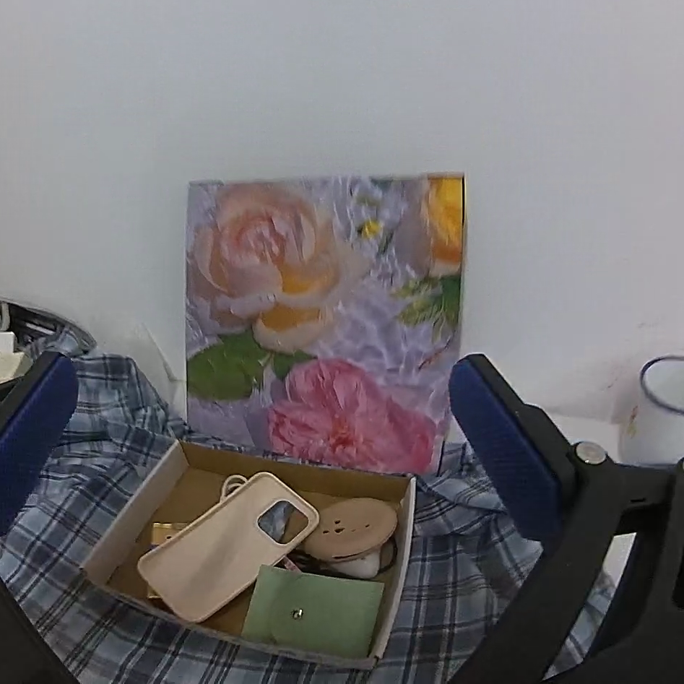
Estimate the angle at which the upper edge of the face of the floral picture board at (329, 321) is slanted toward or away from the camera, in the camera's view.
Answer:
toward by 11 deg
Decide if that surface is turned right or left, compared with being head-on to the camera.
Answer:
left
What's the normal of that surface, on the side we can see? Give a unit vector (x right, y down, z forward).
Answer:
(-0.29, 0.23, -0.93)
